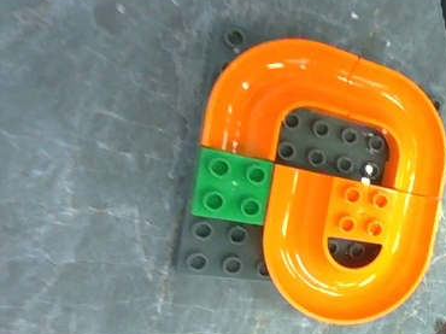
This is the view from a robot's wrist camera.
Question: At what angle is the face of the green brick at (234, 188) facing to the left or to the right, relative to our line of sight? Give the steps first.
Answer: Normal (right, down, forward): [0.10, 0.01, -1.00]
Result: 7° to the right

